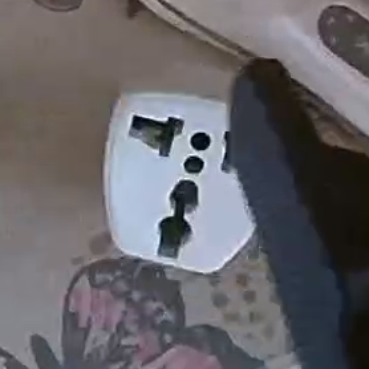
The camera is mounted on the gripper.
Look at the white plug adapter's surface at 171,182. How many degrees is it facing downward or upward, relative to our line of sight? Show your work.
Normal (right, down, forward): (-0.15, 0.32, -0.94)
Result: 19 degrees downward
